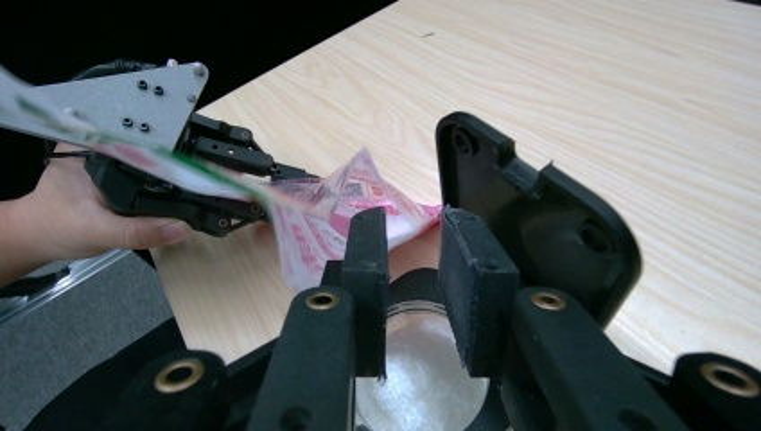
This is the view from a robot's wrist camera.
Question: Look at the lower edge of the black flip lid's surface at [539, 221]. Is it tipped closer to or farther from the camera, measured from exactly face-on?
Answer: farther

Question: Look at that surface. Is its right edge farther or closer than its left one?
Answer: closer

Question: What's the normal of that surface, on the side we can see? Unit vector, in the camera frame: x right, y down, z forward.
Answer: [-0.82, 0.53, -0.20]

